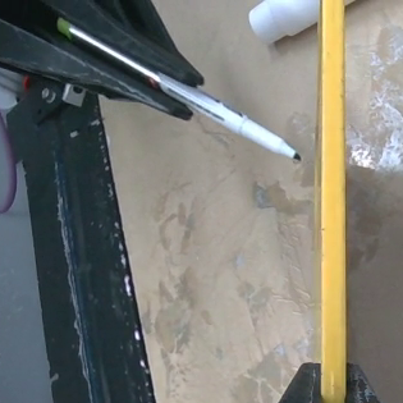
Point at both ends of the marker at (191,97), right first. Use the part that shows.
(301,158) and (57,22)
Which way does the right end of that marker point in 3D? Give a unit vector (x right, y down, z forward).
[0.88, 0.45, -0.14]
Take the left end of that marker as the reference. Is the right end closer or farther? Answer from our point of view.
Closer.
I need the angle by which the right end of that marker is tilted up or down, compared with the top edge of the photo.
29° down.
